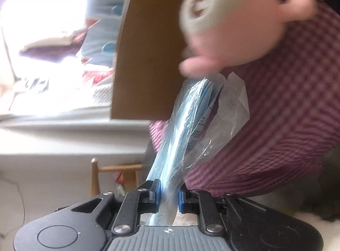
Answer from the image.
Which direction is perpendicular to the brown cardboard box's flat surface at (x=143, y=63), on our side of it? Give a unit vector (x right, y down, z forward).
[0.13, 0.78, -0.61]

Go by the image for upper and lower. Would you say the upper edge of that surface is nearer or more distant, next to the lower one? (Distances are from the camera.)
nearer

